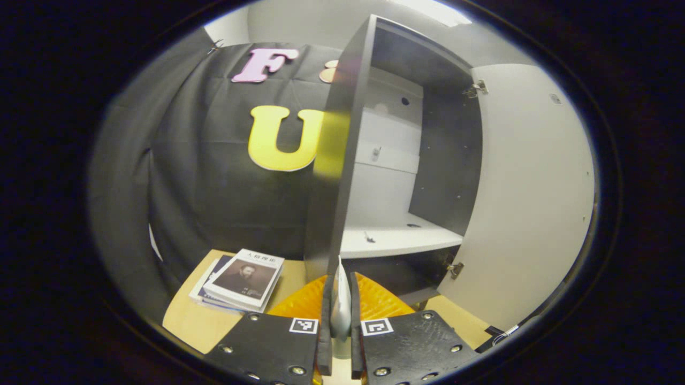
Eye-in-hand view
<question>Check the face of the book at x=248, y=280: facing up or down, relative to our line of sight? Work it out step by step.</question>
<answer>Normal (right, down, forward): x=0.20, y=-0.97, z=-0.16
Result: up</answer>
